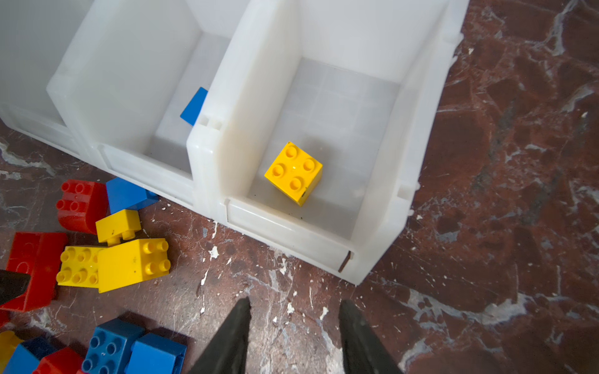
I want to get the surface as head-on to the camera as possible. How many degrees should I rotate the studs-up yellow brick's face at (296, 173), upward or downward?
Turn it 14° down
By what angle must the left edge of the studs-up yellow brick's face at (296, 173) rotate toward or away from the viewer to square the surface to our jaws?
Turn it 4° toward the viewer
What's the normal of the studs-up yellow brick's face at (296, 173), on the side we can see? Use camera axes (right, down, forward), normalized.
(-0.02, -0.19, -0.98)
